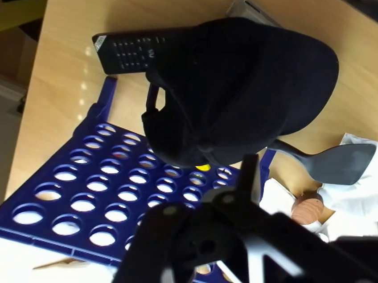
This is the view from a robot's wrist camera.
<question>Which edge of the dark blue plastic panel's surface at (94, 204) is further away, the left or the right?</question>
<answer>The right edge</answer>
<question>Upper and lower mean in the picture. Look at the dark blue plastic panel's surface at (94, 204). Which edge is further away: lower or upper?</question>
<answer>The upper edge</answer>
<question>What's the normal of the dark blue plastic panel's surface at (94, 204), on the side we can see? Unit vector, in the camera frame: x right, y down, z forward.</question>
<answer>x=0.38, y=-0.76, z=-0.53</answer>
